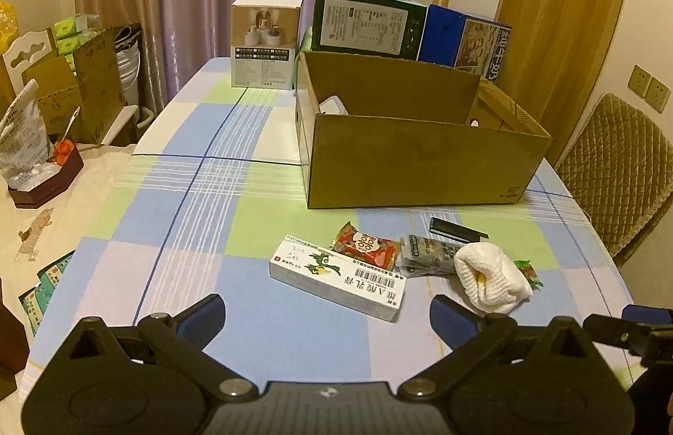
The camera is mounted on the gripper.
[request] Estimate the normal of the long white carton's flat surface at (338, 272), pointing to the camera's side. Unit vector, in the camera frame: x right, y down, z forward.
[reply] (0.13, -0.69, -0.71)
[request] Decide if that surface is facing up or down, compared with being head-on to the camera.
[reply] up
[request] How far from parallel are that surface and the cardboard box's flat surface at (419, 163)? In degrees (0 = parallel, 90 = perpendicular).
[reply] 89°
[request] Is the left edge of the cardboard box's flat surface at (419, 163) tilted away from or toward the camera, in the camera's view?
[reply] toward the camera
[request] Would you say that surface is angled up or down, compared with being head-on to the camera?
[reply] down
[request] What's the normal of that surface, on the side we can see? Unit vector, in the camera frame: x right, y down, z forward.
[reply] (0.17, 0.73, -0.66)
